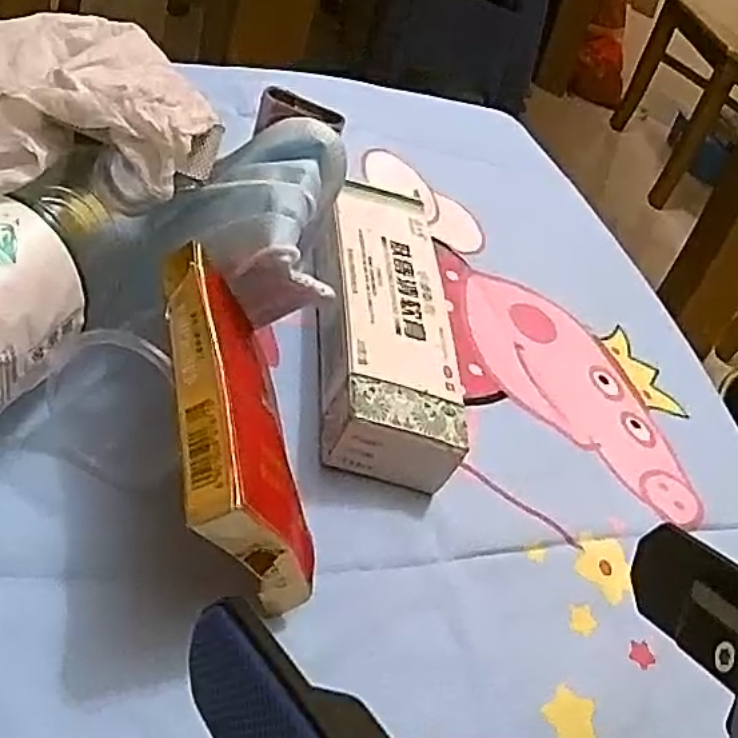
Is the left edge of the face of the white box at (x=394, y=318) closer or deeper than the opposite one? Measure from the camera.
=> closer
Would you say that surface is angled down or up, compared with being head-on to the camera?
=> up
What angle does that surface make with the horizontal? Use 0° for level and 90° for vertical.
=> 1°
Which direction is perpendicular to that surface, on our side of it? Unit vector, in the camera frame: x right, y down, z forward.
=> (0.37, -0.68, -0.63)
